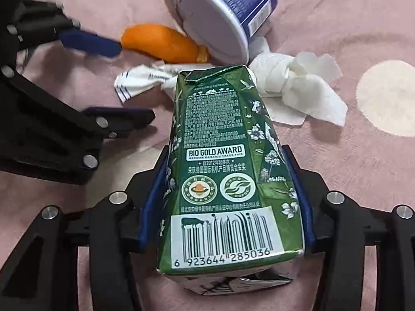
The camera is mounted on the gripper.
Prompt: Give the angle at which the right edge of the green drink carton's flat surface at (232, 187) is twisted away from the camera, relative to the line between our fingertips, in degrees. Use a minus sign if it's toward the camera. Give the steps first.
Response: Normal (right, down, forward): x=-0.11, y=-0.62, z=-0.78
Line between the fingertips: x=1.00, y=0.01, z=-0.08
Result: -3

